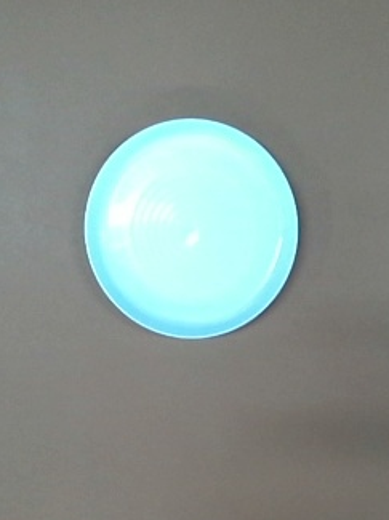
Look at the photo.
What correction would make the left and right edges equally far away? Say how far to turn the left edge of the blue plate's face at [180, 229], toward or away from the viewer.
Turn it 5° toward the viewer

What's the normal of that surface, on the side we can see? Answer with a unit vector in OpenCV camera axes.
(-0.06, 0.02, -1.00)

